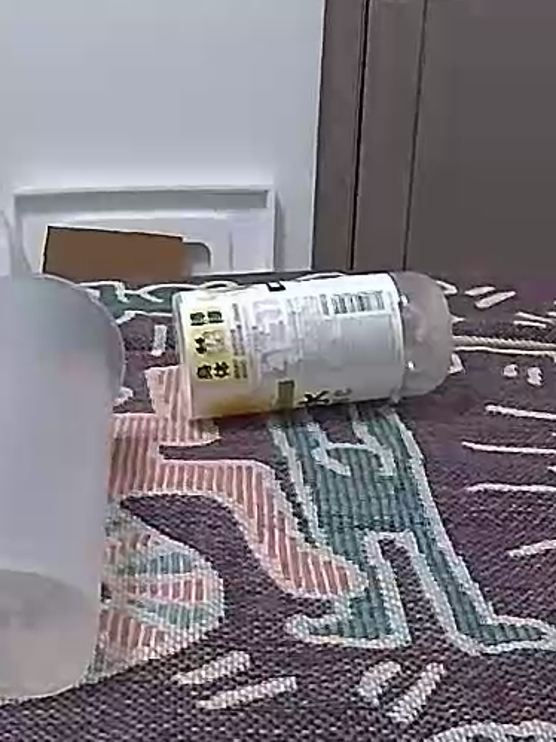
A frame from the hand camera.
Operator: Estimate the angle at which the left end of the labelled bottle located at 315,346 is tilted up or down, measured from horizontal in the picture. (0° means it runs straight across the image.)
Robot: 5 degrees down.
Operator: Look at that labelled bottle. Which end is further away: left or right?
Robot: Right.
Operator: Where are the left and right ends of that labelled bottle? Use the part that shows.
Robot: 178,358 and 452,335
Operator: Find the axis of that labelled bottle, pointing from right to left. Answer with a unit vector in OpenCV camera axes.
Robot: x=-0.98, y=0.09, z=-0.17
